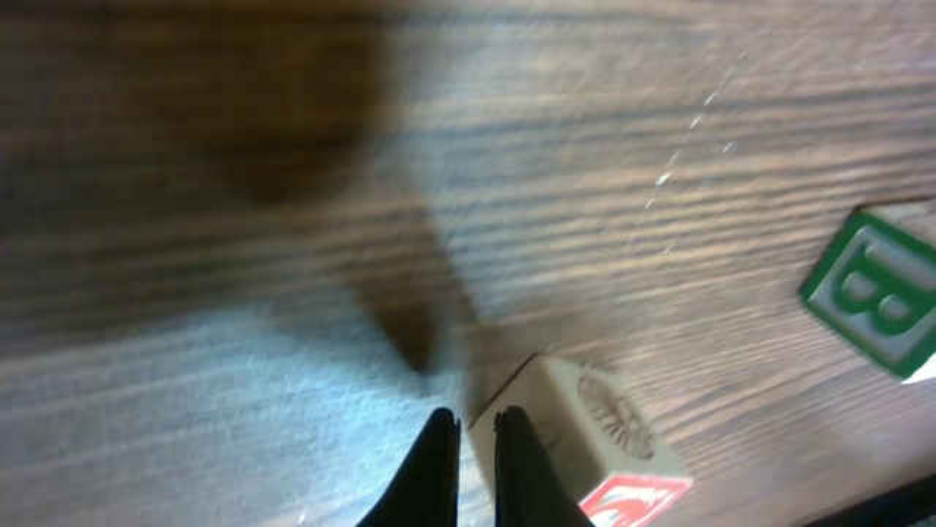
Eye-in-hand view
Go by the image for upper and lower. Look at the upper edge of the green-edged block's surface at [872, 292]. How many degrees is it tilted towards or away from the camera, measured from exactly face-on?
towards the camera by 7 degrees
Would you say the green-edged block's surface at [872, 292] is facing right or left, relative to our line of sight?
left
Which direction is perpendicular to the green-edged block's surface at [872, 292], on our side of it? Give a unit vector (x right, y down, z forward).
(-0.95, 0.08, -0.31)
